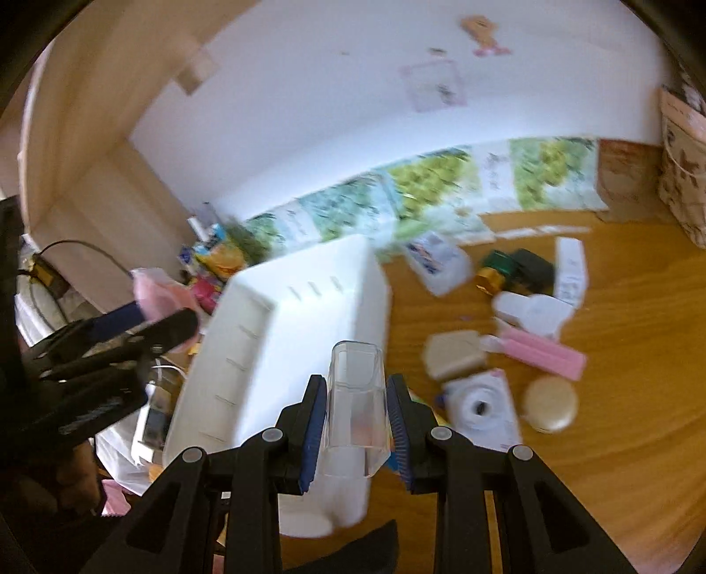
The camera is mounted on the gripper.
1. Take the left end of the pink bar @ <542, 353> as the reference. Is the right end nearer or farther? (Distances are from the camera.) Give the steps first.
Ends: right <583, 369>; left <500, 337>
Axis, left to right (right, down, forward): [0.60, 0.21, -0.77]
Result: Nearer.
